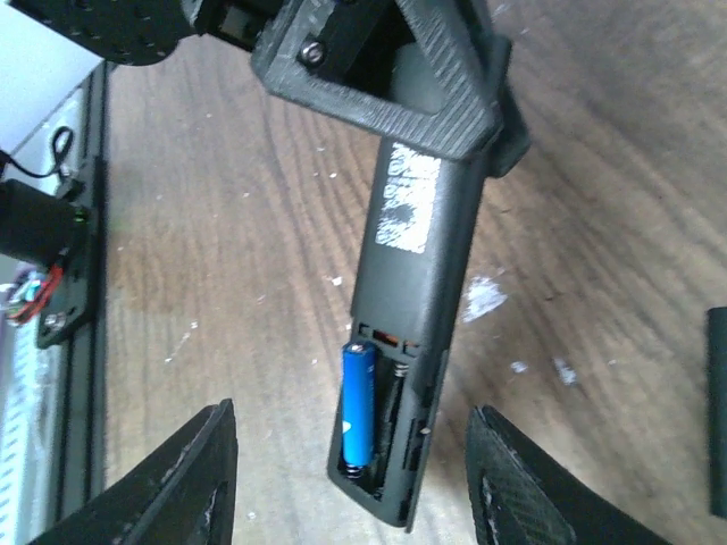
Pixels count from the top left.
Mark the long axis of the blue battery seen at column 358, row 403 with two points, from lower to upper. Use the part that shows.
column 358, row 467 and column 359, row 343
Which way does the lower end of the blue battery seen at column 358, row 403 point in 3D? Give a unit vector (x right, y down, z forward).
[-0.01, 0.97, 0.25]
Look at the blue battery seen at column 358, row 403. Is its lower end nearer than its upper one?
nope
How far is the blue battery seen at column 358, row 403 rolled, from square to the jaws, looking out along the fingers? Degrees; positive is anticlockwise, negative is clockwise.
-1
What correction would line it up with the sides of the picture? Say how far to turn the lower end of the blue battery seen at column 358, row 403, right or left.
0 degrees
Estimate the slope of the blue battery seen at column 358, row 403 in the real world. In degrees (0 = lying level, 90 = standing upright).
32 degrees
